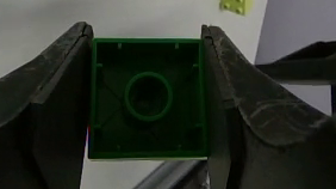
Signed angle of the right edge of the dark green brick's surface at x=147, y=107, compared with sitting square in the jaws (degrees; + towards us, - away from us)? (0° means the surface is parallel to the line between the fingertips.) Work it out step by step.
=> Normal (right, down, forward): [0.17, -0.13, -0.98]
Line between the fingertips: [1.00, 0.00, 0.00]
Result: -10
